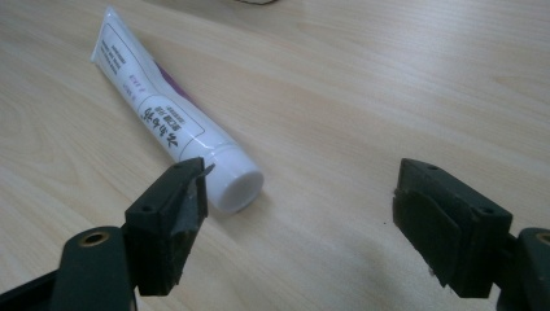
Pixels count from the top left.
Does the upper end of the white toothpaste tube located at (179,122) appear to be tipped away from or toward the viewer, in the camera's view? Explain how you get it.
Ends: upper (85,23); lower (253,199)
Axis, lower to upper (right, down, forward): x=-0.66, y=-0.58, z=0.48
Result: Away.

